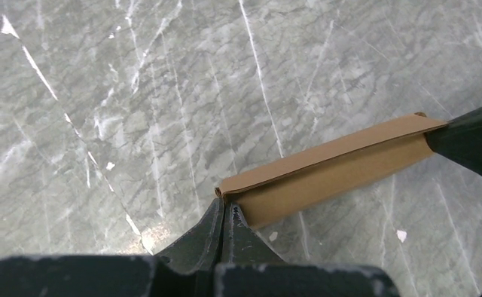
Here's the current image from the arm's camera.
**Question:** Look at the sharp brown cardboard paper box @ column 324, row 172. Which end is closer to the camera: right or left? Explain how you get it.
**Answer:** Ends: right column 446, row 124; left column 223, row 211
Axis, left to right (right, down, forward): [0.92, -0.33, 0.20]
Result: left

